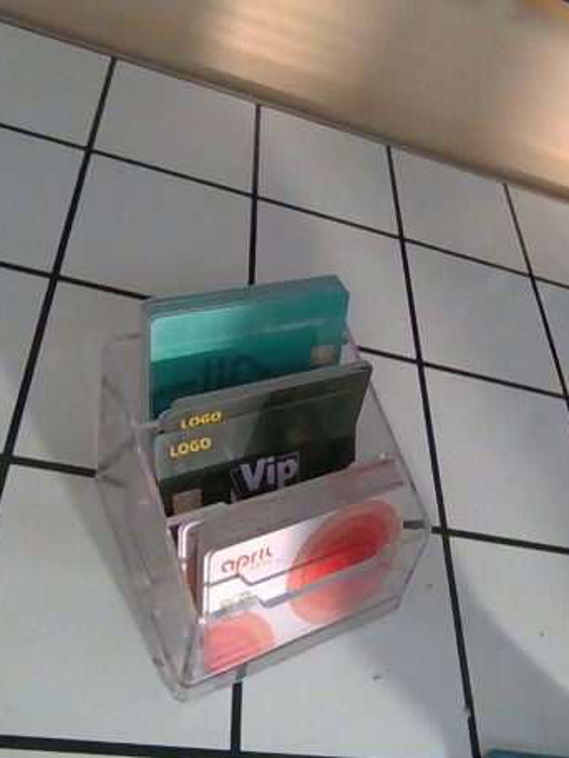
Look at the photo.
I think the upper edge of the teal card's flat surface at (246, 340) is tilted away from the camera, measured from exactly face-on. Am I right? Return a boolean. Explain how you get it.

Normal (right, down, forward): [0.54, 0.41, -0.74]
Result: false

